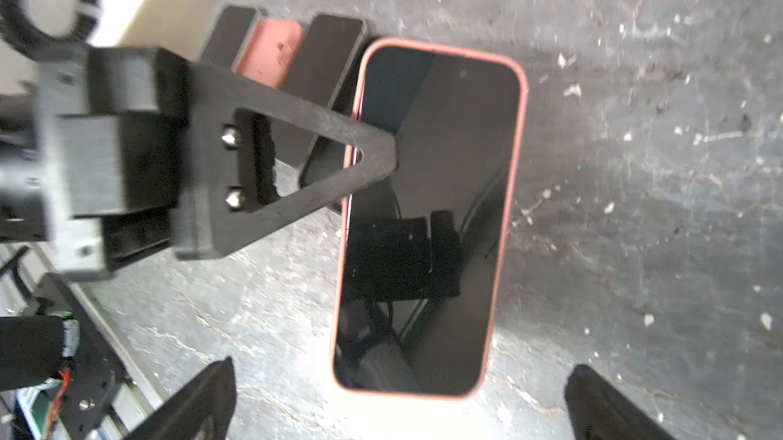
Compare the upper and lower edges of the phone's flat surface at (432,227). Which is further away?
lower
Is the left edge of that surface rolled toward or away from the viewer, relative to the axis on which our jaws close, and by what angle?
toward by 3°
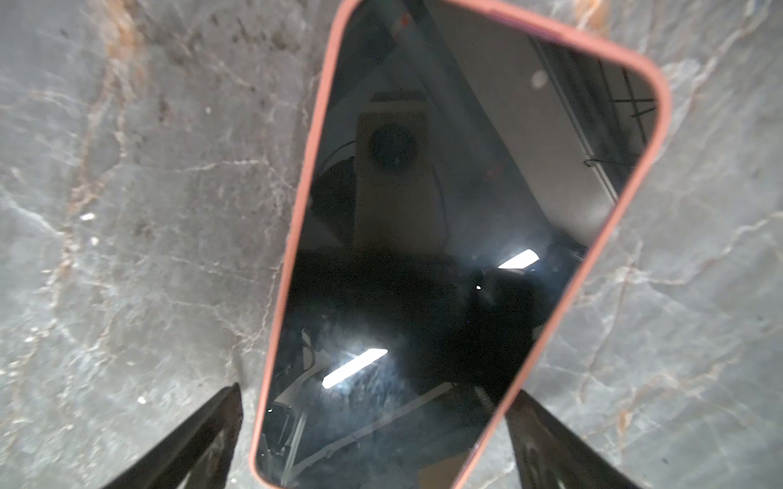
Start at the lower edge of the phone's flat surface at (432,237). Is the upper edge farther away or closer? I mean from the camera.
closer
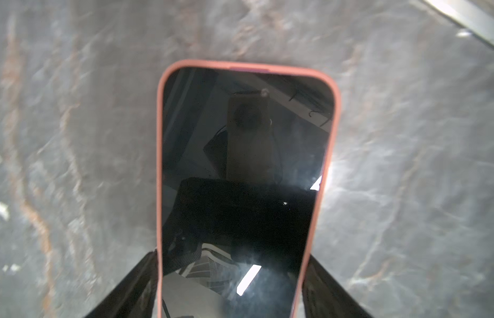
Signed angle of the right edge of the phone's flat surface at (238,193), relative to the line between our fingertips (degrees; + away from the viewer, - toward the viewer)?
-7
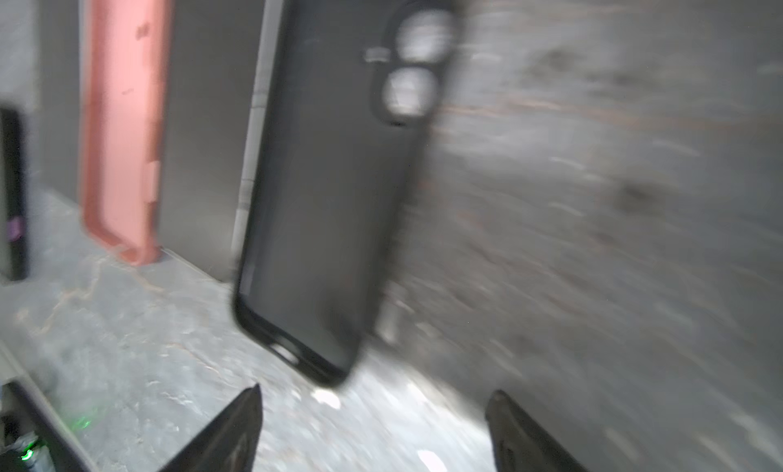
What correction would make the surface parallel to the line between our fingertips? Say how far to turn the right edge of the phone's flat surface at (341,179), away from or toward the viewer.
turn it away from the viewer by 24°
